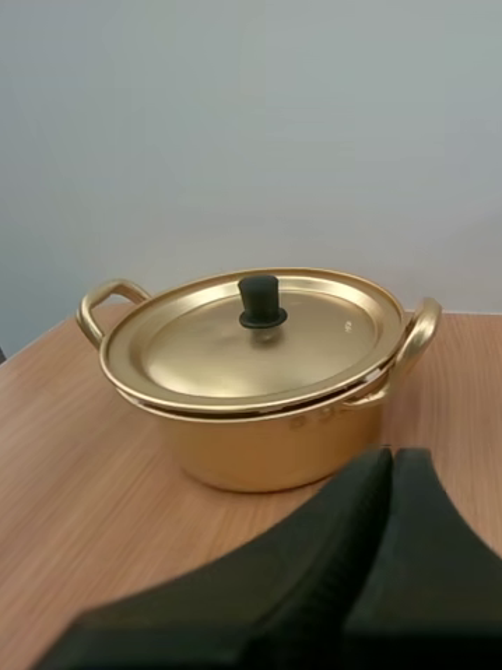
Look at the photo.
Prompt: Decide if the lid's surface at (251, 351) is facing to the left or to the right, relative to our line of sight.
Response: left

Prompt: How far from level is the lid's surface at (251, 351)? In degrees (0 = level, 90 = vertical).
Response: 0°

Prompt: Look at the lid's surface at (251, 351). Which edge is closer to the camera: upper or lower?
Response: lower

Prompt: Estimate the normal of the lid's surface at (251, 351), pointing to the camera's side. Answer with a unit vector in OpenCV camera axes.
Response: (-0.15, -0.87, -0.47)

